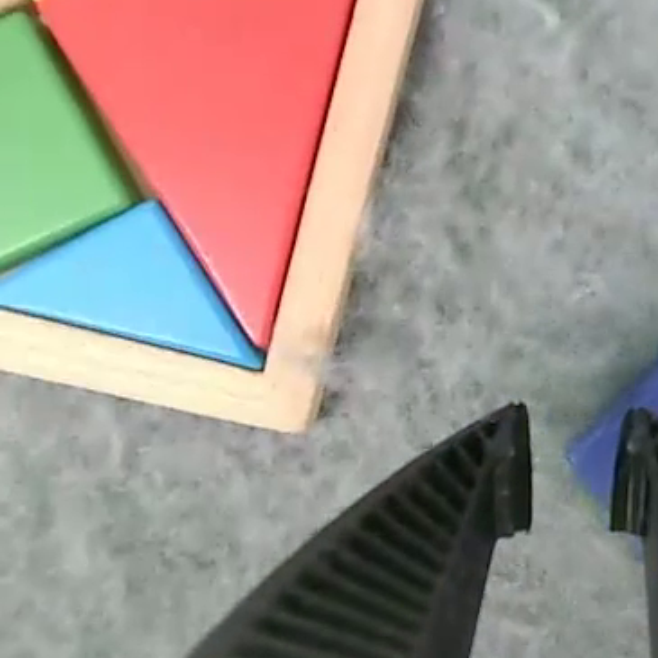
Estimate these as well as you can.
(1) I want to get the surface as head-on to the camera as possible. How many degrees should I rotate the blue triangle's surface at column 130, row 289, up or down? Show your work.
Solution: Normal (right, down, forward): (-0.19, 0.12, -0.97)
Result: Turn it up by 5 degrees.
